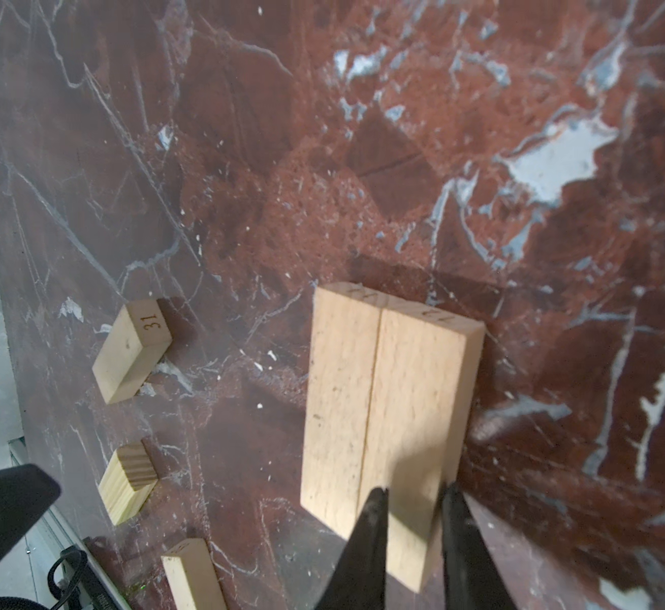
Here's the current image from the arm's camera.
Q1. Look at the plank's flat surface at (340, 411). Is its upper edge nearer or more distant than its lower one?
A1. Nearer.

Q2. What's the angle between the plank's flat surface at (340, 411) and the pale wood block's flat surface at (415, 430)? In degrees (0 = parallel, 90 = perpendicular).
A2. 3°.

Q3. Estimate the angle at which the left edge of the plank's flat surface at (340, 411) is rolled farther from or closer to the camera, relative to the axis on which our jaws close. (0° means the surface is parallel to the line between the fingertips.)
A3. 31° farther.

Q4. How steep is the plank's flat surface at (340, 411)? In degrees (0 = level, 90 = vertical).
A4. 1°.

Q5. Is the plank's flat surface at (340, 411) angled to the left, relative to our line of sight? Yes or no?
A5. Yes.

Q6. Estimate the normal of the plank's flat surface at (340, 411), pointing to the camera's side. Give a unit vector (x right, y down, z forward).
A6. [-0.69, 0.13, -0.72]

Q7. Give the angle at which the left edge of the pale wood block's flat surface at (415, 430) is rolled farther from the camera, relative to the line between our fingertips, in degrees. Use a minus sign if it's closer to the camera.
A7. 29

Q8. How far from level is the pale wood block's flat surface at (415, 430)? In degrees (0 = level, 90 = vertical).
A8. 3°.

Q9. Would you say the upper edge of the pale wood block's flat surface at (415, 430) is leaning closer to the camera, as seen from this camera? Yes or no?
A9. Yes.

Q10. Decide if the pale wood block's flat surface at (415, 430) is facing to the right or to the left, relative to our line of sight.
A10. Left.

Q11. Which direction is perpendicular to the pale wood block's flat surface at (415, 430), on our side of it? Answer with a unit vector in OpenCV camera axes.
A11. [-0.65, 0.14, -0.75]

